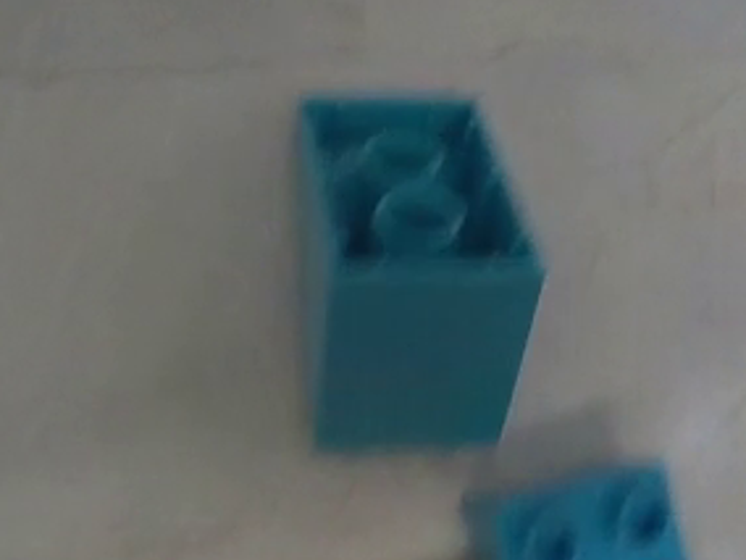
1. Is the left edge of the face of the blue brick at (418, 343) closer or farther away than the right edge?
Closer
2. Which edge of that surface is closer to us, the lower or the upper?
The upper edge
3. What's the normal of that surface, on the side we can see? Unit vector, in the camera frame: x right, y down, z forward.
(0.11, 0.63, -0.77)
